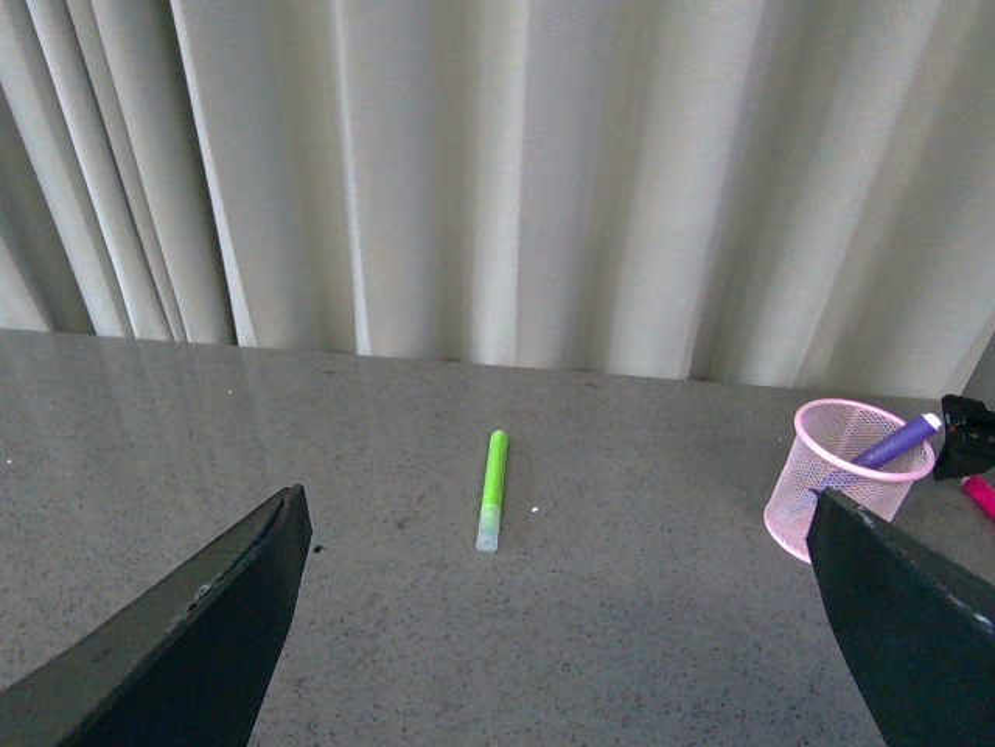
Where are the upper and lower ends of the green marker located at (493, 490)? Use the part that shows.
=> (500, 430) and (485, 552)
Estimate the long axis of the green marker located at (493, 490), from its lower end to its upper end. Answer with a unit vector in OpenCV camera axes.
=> [0.08, -0.53, 0.85]
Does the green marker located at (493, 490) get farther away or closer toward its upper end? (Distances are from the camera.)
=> Farther away
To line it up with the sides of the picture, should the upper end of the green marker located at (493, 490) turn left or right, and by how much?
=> Turn it 7° left
